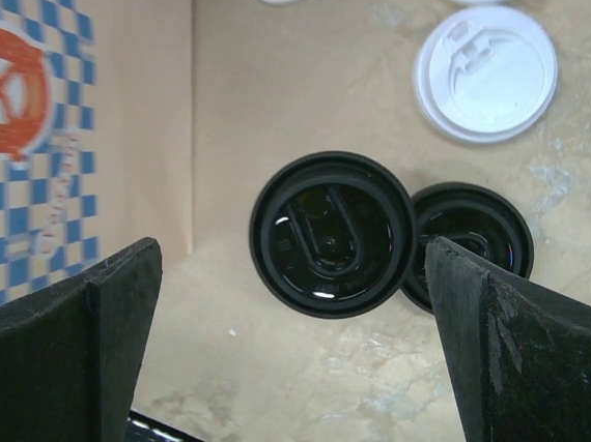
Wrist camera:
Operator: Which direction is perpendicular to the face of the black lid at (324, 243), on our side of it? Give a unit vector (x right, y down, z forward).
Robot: x=-0.07, y=0.15, z=-0.99
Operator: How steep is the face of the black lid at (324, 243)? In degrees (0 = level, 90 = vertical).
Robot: 5 degrees.
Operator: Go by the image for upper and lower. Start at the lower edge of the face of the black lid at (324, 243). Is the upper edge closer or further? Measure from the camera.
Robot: Closer.
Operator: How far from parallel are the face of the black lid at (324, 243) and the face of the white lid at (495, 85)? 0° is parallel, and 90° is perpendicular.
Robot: 5 degrees.
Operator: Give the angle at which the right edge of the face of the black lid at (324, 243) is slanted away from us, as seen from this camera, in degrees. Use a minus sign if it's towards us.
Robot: -1
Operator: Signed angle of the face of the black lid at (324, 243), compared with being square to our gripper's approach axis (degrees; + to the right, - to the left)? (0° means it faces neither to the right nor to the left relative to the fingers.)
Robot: -6
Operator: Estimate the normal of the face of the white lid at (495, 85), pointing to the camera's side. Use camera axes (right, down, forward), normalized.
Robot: x=-0.15, y=0.14, z=-0.98
